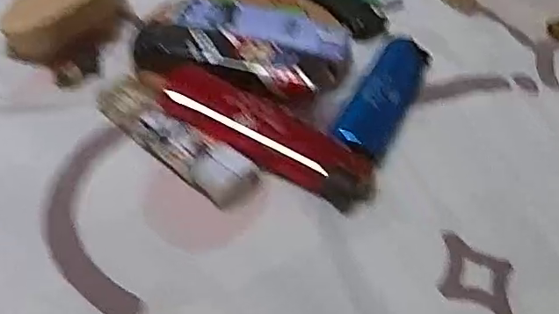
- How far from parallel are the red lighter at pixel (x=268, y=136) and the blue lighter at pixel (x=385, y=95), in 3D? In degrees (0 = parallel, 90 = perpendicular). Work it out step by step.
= Ends: left (x=167, y=79); right (x=369, y=195)
Axis, right to left (right, down, forward): [-0.84, -0.49, 0.22]
Other ends: upper (x=415, y=41); lower (x=354, y=150)
Other axis, lower to upper: [0.44, -0.63, 0.64]
Result: 85 degrees
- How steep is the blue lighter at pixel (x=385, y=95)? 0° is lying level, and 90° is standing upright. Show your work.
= Ends: lower (x=354, y=150); upper (x=415, y=41)
Axis, upper to lower (right, down, forward): [-0.44, 0.63, -0.64]
Up: [0.04, -0.70, -0.71]
Result: 0 degrees
